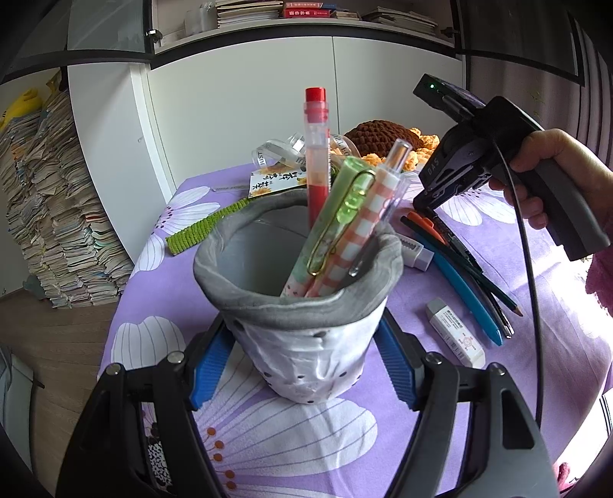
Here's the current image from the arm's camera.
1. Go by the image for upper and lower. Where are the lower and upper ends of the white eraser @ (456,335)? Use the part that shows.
(481,368) and (429,302)
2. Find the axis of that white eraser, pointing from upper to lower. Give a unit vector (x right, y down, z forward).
(0.38, 0.62, -0.69)
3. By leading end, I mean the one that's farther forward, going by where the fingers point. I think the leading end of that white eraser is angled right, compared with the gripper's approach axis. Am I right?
no
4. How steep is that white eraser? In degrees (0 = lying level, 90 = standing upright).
4°
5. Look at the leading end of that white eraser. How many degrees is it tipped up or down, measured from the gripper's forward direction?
up by 26°
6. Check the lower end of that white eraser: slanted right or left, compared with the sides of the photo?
right
